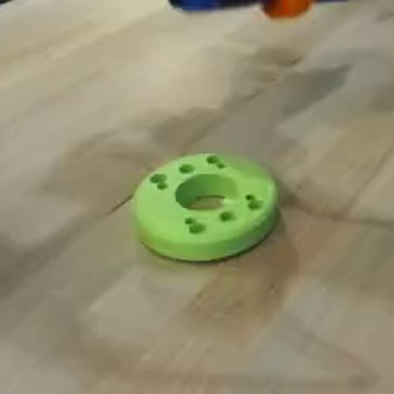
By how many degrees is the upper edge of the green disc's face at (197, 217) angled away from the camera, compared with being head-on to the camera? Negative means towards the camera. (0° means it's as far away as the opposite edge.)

48

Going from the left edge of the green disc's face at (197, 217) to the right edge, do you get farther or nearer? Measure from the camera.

nearer

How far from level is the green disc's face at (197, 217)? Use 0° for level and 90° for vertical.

1 degree

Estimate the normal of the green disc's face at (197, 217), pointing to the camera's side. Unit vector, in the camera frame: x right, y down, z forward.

[-0.12, -0.76, -0.64]

